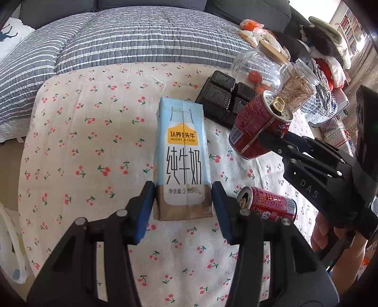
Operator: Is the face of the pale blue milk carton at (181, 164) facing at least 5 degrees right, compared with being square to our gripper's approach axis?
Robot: Yes.
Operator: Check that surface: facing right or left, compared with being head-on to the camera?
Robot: Right.
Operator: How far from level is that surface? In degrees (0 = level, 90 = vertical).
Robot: 3 degrees.
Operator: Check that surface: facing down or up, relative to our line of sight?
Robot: Up.
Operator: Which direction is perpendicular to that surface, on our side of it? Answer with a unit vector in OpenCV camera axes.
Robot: (0.27, -0.33, -0.90)
